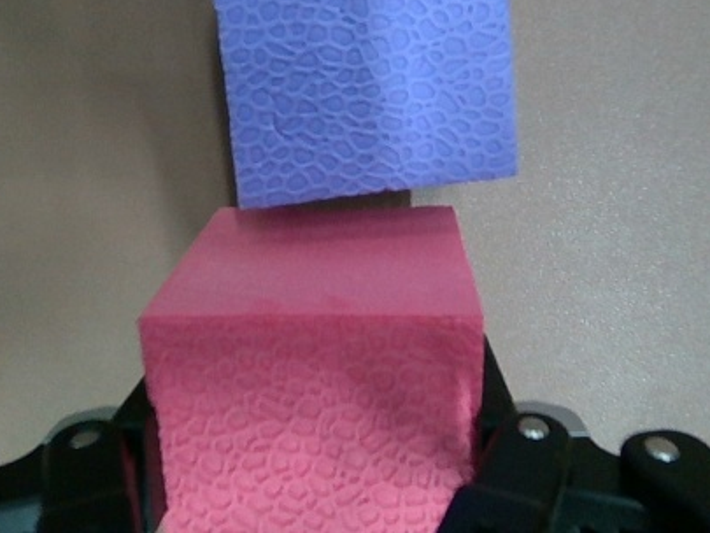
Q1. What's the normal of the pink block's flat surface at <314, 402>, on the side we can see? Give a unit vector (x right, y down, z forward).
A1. [-0.04, 0.36, -0.93]

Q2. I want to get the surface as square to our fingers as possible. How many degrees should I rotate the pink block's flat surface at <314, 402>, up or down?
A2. Turn it 2 degrees up

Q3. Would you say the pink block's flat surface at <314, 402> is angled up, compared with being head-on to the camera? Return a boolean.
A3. False

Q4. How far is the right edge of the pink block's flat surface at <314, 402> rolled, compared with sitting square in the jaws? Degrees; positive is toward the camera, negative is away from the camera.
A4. 1

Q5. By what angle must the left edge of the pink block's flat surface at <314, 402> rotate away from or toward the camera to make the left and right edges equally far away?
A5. Turn it 6 degrees toward the camera

